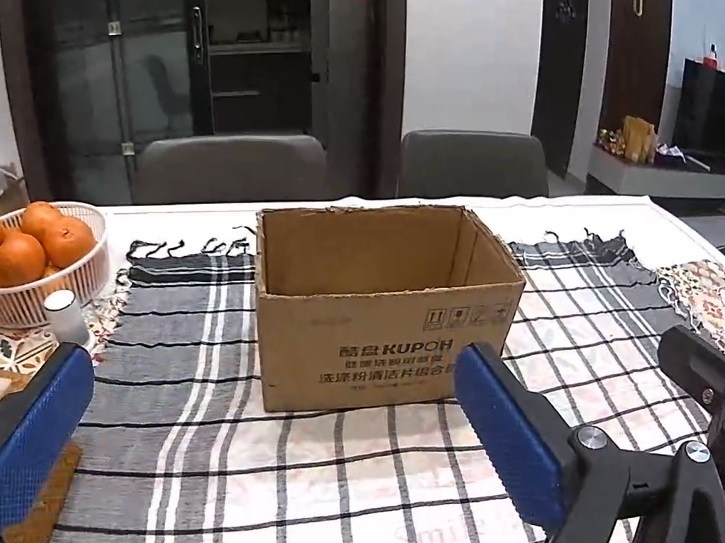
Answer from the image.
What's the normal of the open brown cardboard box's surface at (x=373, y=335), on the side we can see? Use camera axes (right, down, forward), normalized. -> x=0.16, y=0.58, z=-0.80
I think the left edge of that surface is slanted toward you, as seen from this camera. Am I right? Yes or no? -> yes
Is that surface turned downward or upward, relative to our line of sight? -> down
